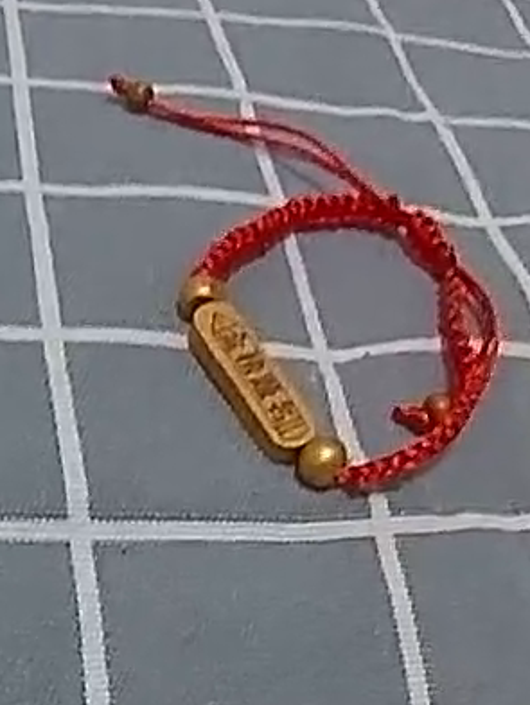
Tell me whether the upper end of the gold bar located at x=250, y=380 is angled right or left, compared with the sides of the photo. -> Left.
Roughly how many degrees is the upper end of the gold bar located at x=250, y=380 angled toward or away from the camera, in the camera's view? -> Away from the camera by 22°.
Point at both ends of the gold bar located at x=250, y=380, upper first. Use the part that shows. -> x=196, y=307 and x=302, y=454
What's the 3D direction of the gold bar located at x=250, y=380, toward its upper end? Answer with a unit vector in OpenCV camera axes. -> [-0.56, -0.74, 0.38]
